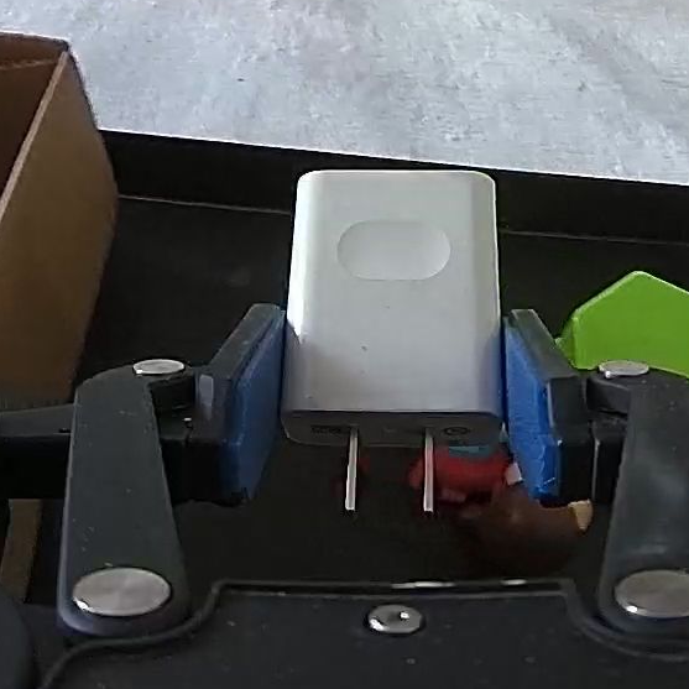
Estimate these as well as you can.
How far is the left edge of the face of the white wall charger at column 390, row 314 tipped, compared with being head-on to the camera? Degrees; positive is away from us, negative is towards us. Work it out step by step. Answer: Normal (right, down, forward): (-0.07, -0.43, -0.90)
Result: 2
